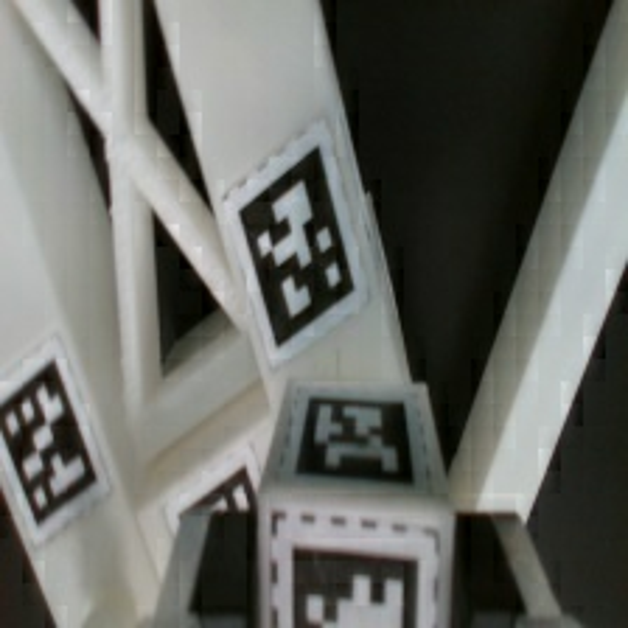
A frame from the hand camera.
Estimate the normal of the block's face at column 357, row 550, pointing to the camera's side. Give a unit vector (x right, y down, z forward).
[-0.07, 0.28, -0.96]
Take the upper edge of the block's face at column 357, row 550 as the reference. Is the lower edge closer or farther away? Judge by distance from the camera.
Farther away.
